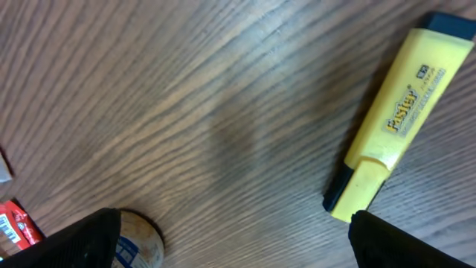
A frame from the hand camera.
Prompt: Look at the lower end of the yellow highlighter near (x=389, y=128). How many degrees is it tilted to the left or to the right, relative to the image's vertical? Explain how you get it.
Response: Ends: lower (x=337, y=219); upper (x=455, y=14)
Result: 30 deg left

